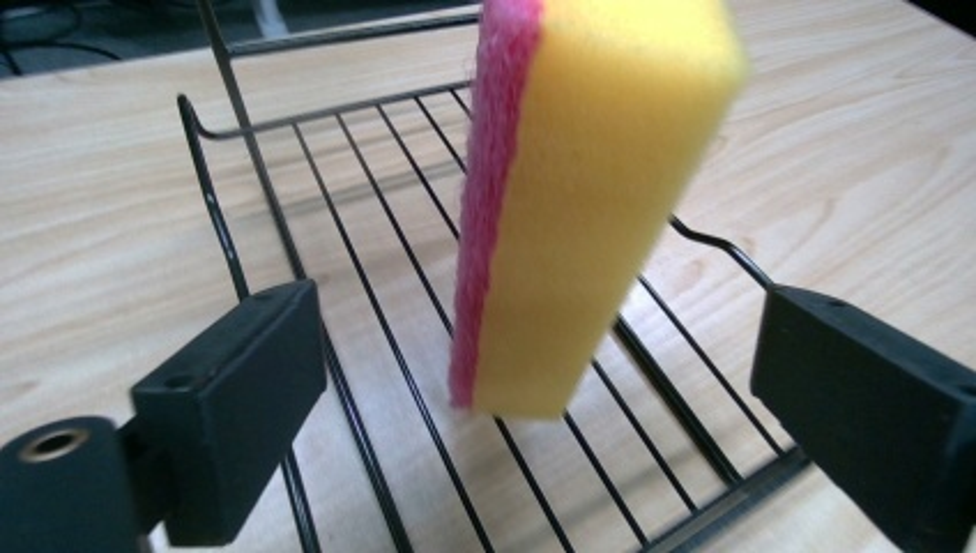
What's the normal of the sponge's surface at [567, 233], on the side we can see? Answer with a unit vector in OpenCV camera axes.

x=-0.12, y=0.79, z=-0.60

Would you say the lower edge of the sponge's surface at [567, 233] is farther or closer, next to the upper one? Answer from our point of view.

Farther

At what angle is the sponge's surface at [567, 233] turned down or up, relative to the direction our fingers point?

Down by 35°

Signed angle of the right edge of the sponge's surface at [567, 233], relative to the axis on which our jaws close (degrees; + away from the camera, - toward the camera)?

-7

